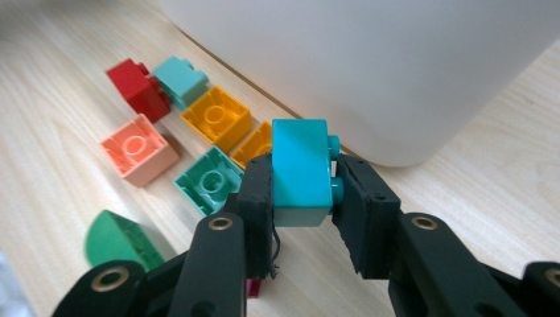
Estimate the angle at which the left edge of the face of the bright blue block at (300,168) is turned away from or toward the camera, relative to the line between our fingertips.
toward by 1 deg

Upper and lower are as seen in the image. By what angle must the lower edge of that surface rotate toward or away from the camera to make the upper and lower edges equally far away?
turn it away from the camera by 21 deg

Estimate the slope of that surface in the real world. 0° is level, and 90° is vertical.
6 deg

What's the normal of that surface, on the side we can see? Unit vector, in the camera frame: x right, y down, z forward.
[0.02, -0.39, -0.92]

